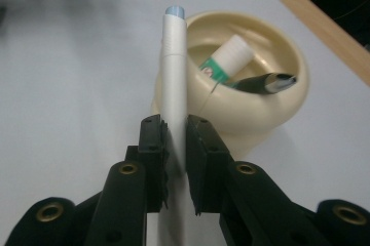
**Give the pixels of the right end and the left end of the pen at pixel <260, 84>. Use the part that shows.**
<296, 81> and <228, 87>

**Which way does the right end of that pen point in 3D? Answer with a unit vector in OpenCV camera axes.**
(0.40, 0.10, -0.91)

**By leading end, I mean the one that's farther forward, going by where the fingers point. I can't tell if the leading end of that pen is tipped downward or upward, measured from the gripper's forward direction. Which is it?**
downward

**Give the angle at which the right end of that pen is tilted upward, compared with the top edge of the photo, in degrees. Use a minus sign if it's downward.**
5

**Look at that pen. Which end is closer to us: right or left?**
the right end

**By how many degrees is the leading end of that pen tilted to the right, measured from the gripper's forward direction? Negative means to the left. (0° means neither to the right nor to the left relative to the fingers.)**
-15

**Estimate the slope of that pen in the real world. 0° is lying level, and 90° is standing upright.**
52°

